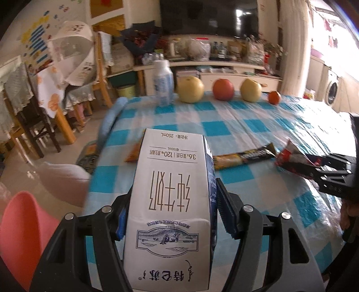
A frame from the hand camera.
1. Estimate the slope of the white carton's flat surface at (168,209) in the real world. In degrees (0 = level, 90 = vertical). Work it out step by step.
Normal (right, down, forward): [0.11, -0.59, -0.80]
Up: [-0.05, -0.74, -0.67]
Result: 15 degrees
